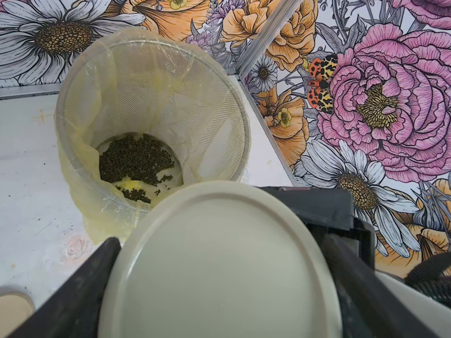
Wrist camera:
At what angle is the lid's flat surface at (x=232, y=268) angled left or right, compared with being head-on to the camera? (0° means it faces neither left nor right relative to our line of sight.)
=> Right by 6 degrees
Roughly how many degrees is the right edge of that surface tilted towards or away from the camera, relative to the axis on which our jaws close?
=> Away by 4 degrees
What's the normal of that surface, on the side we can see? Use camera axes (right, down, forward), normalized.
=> [0.08, -0.30, -0.95]
